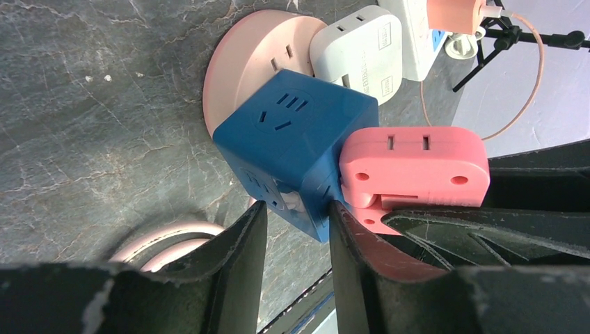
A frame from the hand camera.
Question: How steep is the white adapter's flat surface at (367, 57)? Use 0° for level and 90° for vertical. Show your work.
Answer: Normal (right, down, forward): x=0.47, y=0.53, z=-0.71
Up: x=0.74, y=0.37, z=-0.55
Result: 20°.

